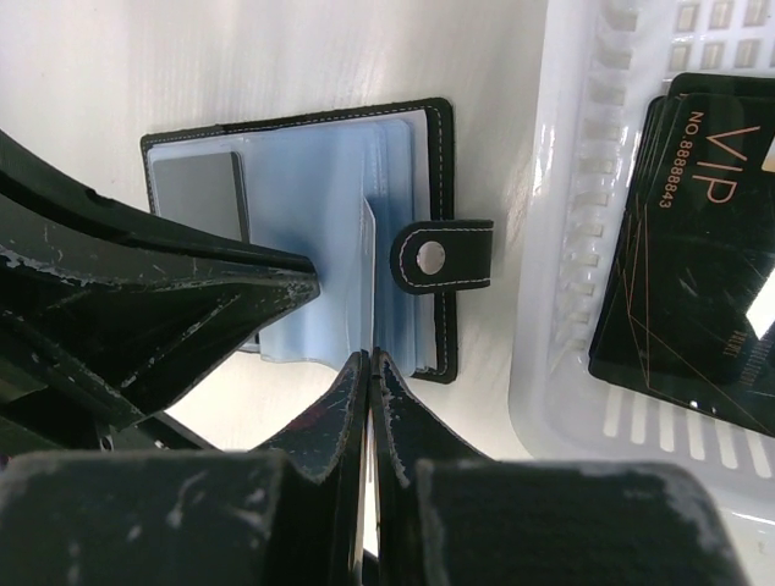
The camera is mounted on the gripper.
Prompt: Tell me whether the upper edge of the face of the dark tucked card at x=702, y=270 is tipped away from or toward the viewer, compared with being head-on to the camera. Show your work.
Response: Normal (right, down, forward): [-0.50, 0.27, -0.82]
Result: toward

